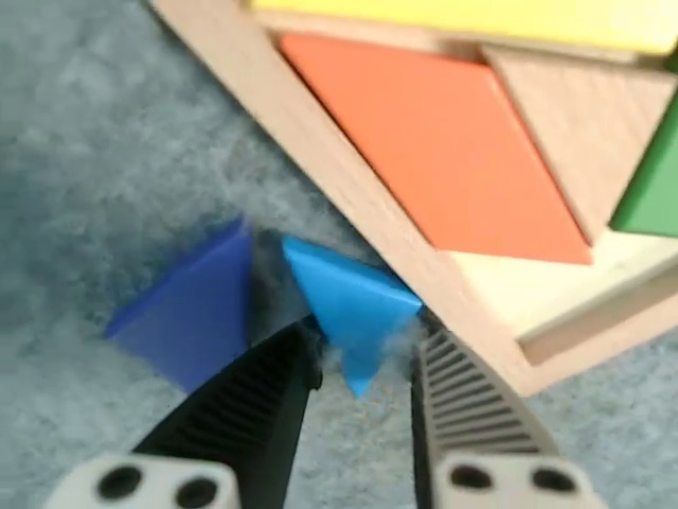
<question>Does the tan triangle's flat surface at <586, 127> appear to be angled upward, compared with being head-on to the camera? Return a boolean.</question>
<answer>false</answer>
